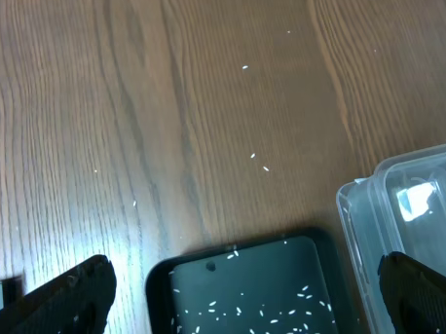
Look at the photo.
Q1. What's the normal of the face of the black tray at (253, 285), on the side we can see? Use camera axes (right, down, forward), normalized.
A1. x=0.00, y=-0.20, z=-0.98

